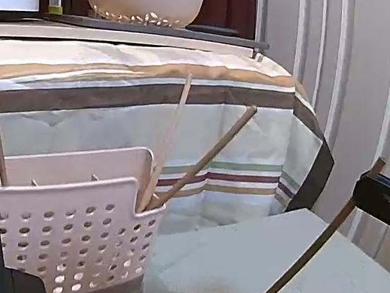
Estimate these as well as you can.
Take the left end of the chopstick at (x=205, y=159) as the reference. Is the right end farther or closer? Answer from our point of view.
Closer
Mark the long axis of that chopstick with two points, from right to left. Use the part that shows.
(x=255, y=107) and (x=152, y=209)
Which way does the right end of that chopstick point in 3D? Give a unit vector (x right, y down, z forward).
x=0.70, y=-0.67, z=-0.24
